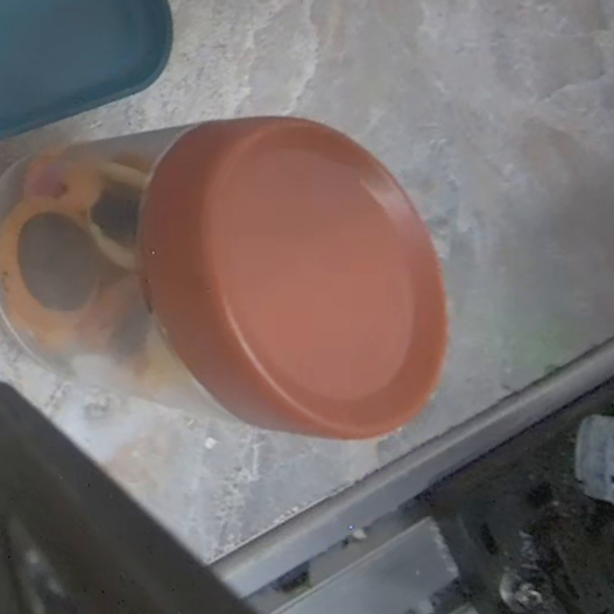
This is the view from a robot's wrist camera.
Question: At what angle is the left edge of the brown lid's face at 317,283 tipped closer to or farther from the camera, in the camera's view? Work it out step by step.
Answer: Normal (right, down, forward): x=0.77, y=0.02, z=-0.63
Result: 51 degrees closer to the camera

